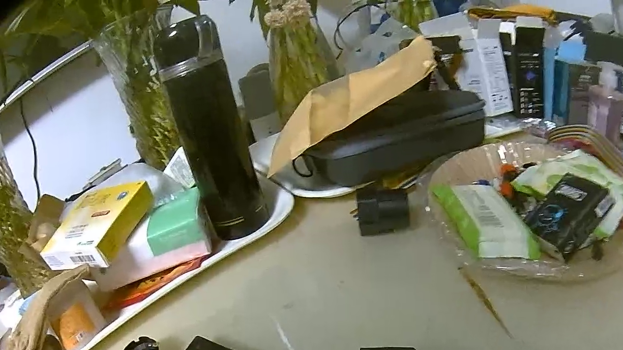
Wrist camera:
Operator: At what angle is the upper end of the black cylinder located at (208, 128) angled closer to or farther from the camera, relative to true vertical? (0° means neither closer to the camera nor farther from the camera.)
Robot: 0°.
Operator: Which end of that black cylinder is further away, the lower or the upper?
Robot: The lower end.
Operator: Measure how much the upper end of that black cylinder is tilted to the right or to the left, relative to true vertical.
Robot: To the right by 3°.
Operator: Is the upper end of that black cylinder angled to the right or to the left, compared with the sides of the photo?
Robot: To the left.
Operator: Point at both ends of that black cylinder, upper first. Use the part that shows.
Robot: (181, 21) and (244, 236)
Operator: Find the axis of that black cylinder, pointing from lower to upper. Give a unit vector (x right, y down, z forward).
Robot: [-0.20, -0.90, -0.38]
